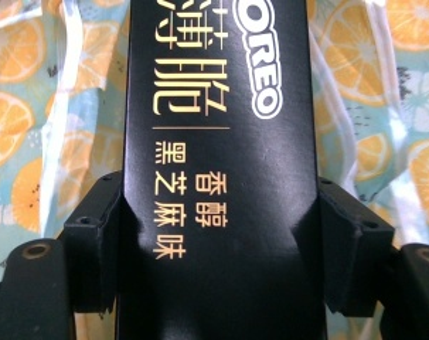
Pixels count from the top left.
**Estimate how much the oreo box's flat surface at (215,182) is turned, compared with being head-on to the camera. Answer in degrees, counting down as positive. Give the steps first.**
Normal (right, down, forward): (0.09, -0.18, -0.98)
Result: -8

